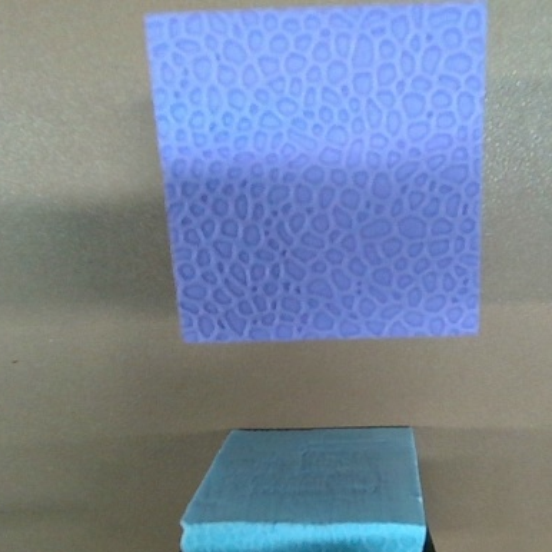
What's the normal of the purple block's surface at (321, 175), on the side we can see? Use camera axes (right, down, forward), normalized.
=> (-0.17, 0.21, -0.96)
